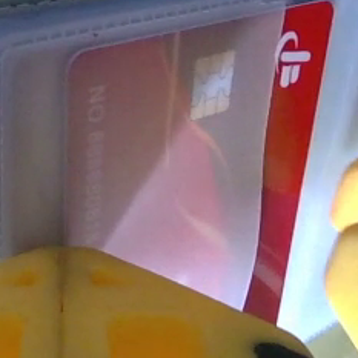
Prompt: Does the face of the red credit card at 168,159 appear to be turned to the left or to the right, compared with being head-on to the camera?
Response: Right

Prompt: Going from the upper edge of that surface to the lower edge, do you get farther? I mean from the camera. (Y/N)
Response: Y

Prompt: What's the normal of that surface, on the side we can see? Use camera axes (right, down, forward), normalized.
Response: x=0.62, y=0.46, z=-0.64

